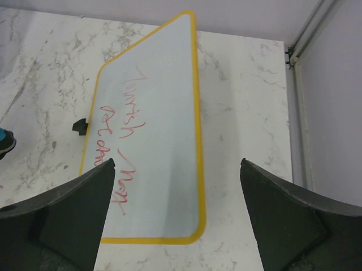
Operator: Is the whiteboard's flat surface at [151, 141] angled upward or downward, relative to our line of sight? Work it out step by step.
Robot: Normal (right, down, forward): (-0.59, -0.32, -0.74)
Result: up
